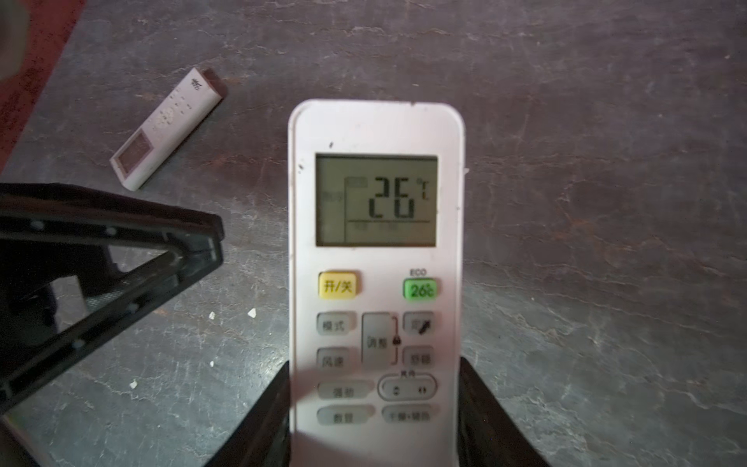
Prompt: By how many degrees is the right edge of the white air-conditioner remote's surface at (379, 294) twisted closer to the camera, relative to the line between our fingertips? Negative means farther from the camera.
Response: -3

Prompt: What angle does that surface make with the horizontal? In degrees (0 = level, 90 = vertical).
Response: 21°

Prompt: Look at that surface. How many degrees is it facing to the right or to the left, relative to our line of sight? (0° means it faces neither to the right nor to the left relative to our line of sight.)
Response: to the right by 6°

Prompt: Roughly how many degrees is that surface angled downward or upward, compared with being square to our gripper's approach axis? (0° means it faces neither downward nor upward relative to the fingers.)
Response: upward by 25°

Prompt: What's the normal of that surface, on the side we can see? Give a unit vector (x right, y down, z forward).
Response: x=0.07, y=0.05, z=-1.00

